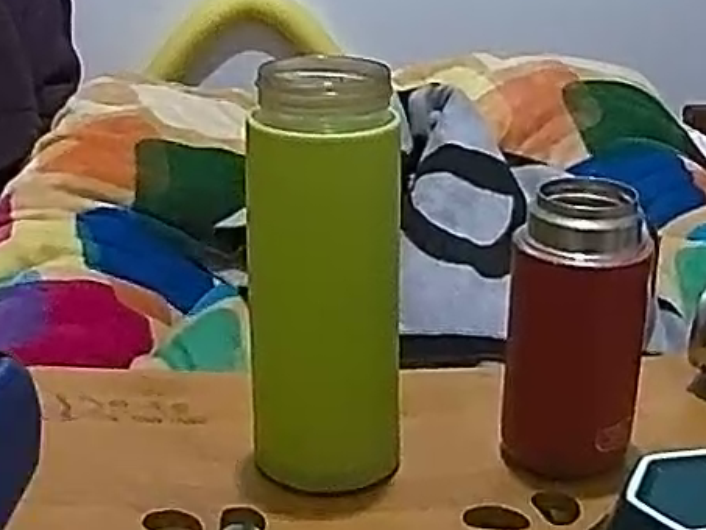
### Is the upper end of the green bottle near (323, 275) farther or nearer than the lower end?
nearer

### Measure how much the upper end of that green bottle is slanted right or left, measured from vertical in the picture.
left by 3°

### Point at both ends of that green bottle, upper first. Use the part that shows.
(313, 55) and (338, 495)

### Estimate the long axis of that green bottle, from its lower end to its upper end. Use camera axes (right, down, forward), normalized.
x=-0.04, y=-0.93, z=-0.37

